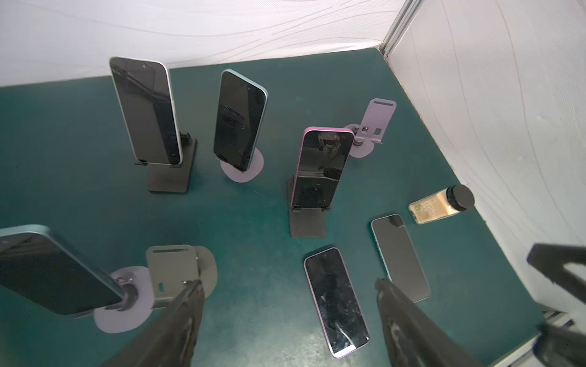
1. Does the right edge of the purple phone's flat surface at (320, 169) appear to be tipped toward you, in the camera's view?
No.
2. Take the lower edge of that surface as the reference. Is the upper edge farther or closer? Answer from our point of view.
Closer.
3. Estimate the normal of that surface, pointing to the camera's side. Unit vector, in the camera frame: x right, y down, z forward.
(0.11, 0.70, -0.70)
